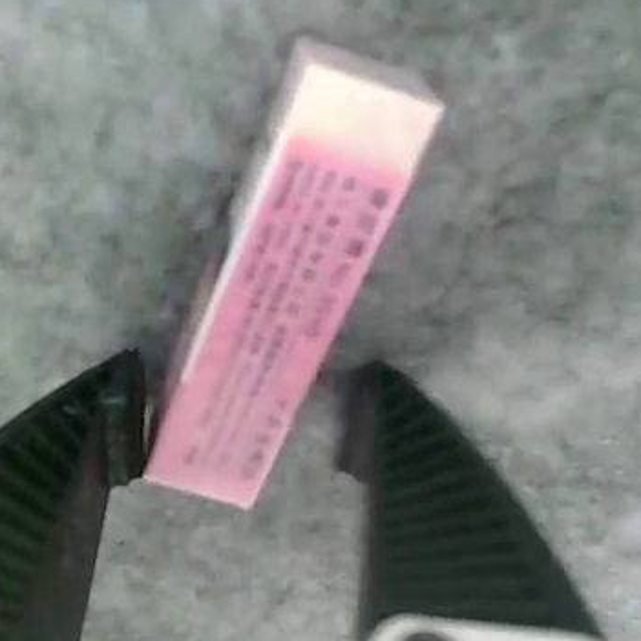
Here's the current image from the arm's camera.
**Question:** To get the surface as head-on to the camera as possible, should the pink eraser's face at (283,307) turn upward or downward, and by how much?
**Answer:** Turn it 32 deg upward.

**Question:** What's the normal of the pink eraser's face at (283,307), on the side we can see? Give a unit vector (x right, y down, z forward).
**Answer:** (0.06, 0.55, -0.83)

